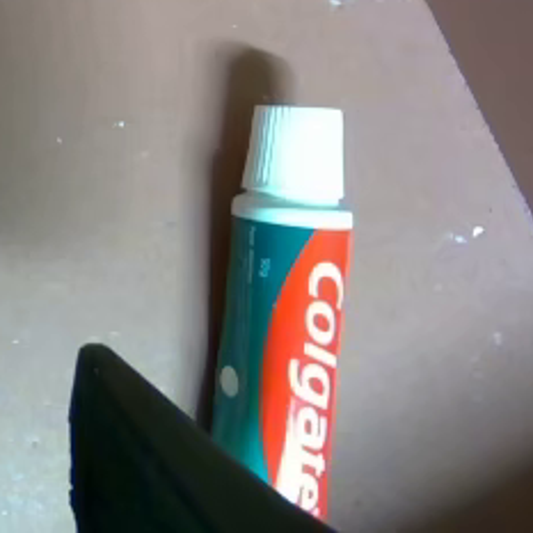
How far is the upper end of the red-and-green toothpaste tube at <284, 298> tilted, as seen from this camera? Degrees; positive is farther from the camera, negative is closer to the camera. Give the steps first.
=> Ends: upper <299, 107>; lower <267, 504>
Axis, lower to upper (right, down, forward): (0.11, -0.99, -0.08)
Result: -7
